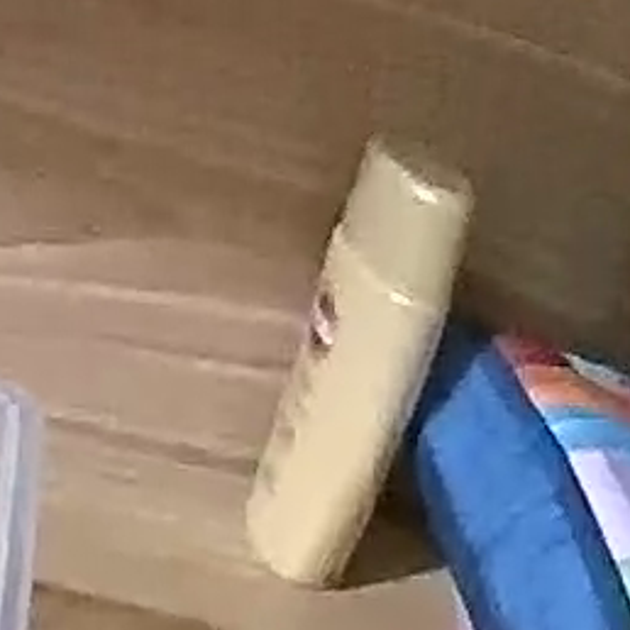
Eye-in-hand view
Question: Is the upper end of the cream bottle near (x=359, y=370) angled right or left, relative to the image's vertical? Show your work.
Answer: Ends: upper (x=432, y=158); lower (x=275, y=577)
Result: right

